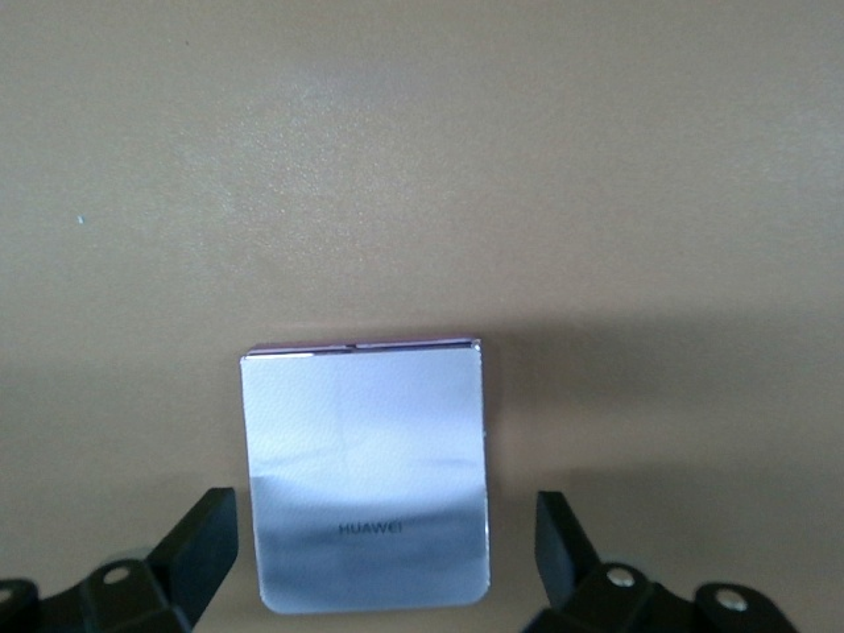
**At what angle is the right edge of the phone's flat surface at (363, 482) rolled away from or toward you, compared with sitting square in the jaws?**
toward me by 1°

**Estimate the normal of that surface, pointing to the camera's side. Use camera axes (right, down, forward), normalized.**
(-0.02, 0.02, -1.00)

